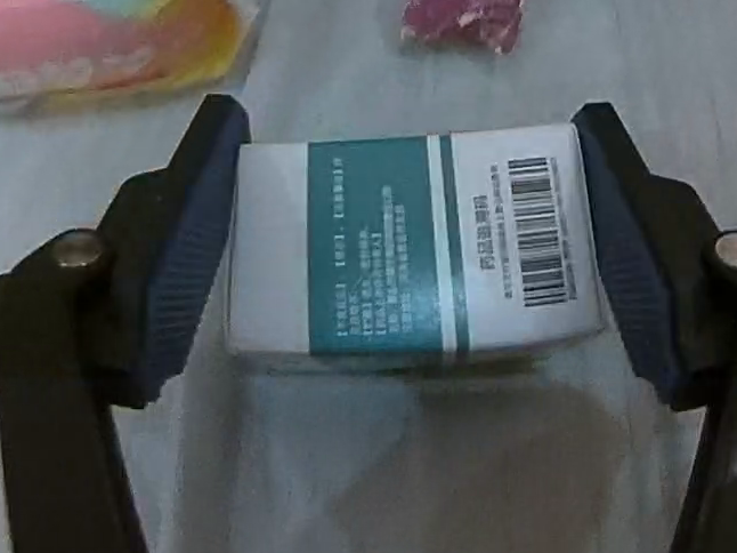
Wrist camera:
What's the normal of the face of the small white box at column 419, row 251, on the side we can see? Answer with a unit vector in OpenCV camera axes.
[-0.09, -0.13, -0.99]
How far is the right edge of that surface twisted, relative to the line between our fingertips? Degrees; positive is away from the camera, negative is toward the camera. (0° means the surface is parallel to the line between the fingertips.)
-3
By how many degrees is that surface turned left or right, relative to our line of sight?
left by 1 degree
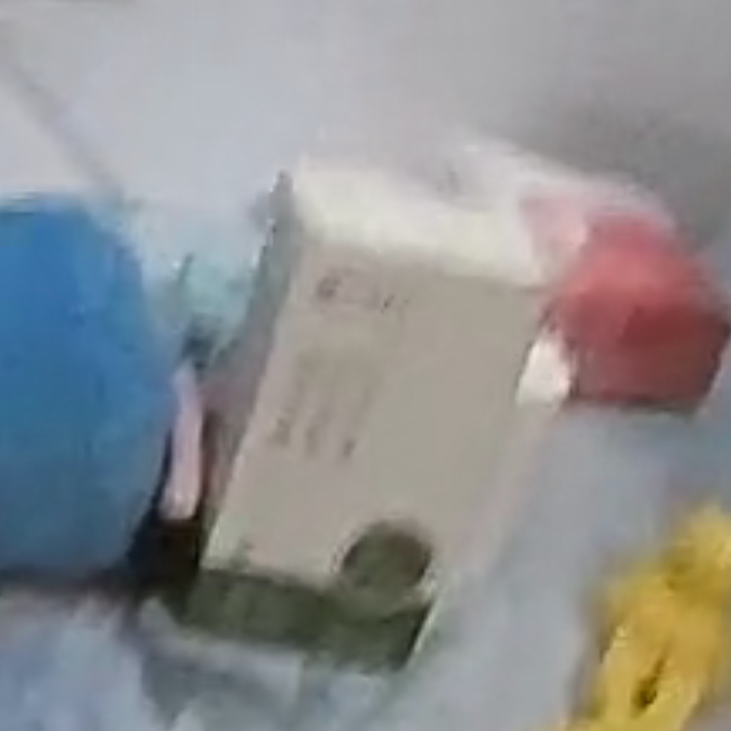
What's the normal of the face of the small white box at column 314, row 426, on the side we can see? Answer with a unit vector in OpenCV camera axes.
[0.21, 0.54, -0.82]
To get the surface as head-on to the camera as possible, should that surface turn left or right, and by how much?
turn it left by 13 degrees
